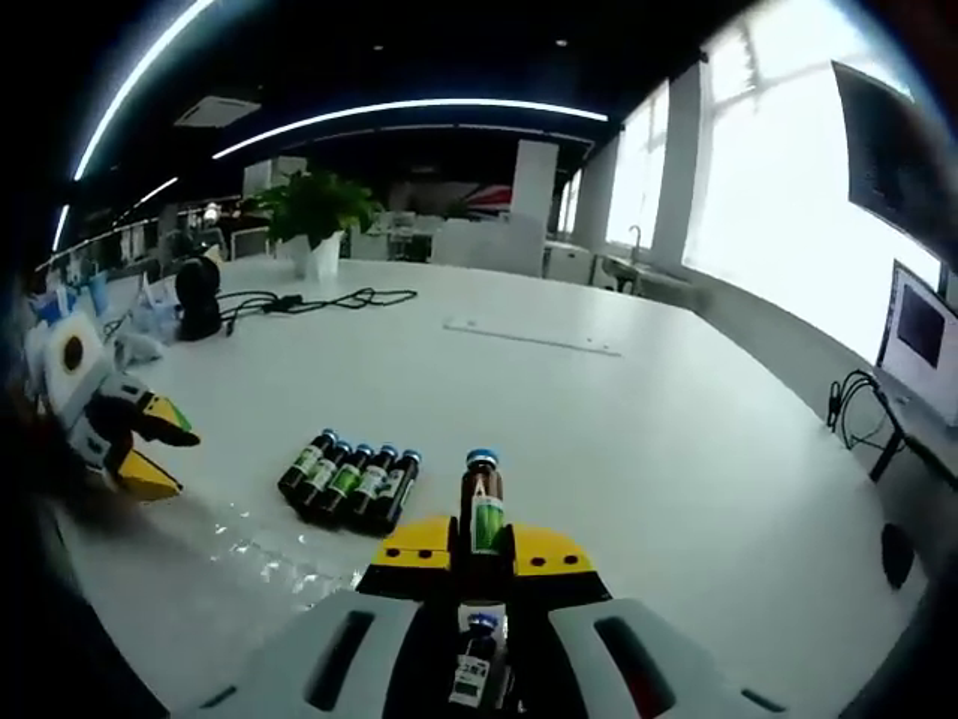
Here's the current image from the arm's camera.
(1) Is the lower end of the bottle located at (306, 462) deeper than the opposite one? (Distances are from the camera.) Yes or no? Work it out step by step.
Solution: Ends: lower (280, 494); upper (333, 430)
Axis, upper to lower (right, down, forward): (-0.20, 0.42, -0.88)
Result: No
